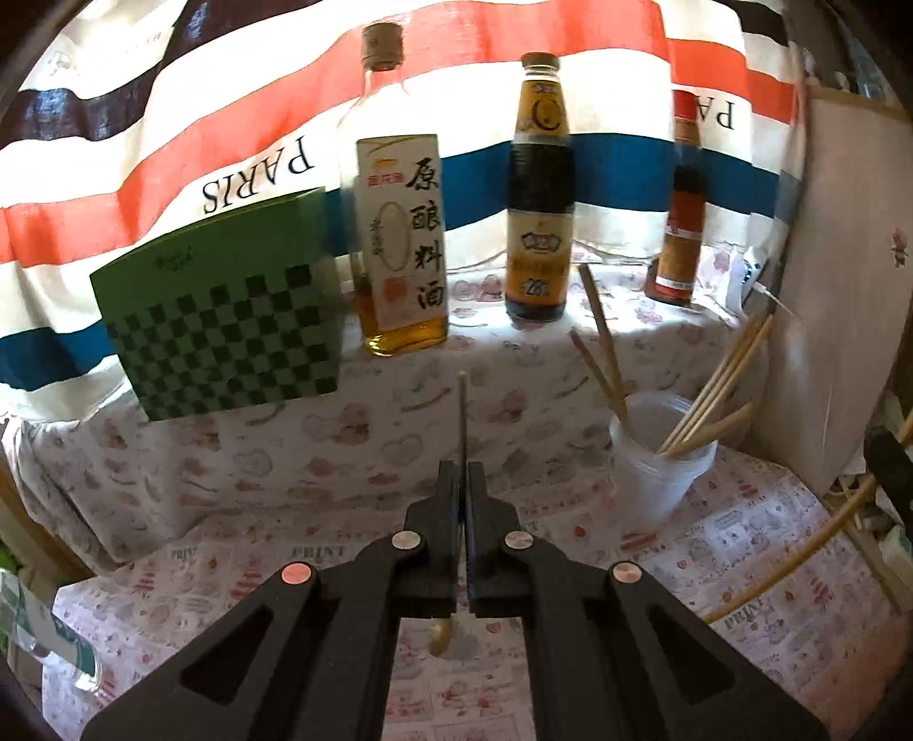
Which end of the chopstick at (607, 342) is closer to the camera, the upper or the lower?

The upper end

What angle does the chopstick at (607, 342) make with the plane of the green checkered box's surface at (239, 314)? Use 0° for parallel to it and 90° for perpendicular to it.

11°

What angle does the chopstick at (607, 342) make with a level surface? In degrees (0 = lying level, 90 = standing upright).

66°

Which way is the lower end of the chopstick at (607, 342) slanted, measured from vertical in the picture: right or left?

Right

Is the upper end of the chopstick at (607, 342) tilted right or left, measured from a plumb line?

Left

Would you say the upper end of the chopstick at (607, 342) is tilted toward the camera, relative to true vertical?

Yes

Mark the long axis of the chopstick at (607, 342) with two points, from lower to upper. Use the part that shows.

(627, 423) and (581, 264)

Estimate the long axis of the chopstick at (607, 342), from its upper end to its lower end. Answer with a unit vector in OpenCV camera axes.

[0.44, 0.79, 0.42]

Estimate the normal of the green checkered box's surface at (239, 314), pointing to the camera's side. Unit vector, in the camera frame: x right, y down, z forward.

[0.24, 0.54, -0.81]

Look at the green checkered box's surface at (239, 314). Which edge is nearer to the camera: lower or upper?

The upper edge

